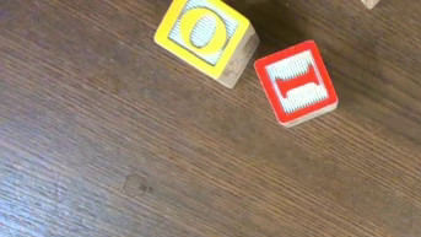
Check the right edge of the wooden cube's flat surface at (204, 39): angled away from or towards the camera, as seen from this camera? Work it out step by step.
Normal (right, down, forward): x=-0.26, y=-0.06, z=-0.96
Result: towards
